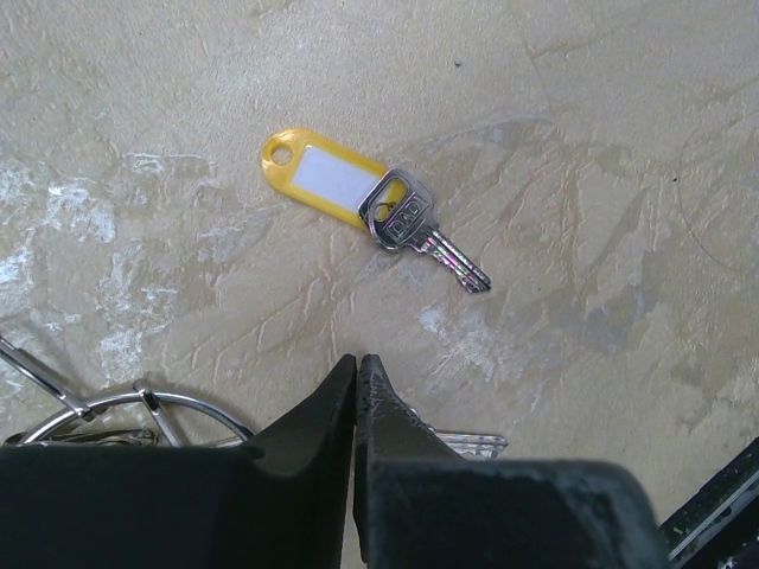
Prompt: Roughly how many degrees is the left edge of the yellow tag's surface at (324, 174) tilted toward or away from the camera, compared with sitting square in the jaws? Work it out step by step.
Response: Normal (right, down, forward): x=0.17, y=-0.01, z=-0.99
Line between the fingertips: x=1.00, y=0.00, z=0.00
Result: Toward by 10°.

